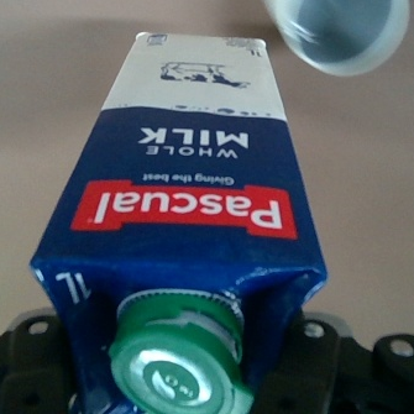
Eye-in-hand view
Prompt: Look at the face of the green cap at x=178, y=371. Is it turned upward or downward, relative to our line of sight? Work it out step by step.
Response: Normal (right, down, forward): [-0.13, 0.57, -0.81]
Result: downward

